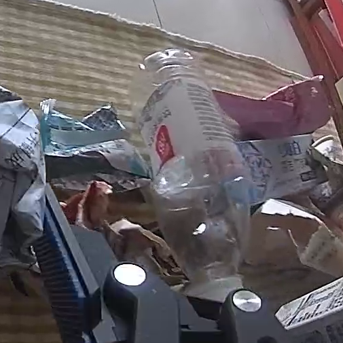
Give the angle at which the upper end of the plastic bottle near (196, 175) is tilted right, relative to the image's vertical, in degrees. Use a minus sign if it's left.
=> -13
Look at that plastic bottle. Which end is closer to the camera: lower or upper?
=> Lower
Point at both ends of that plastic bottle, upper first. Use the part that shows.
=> (160, 51) and (218, 301)
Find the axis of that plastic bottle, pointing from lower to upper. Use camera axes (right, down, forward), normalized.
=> x=-0.23, y=-0.92, z=0.31
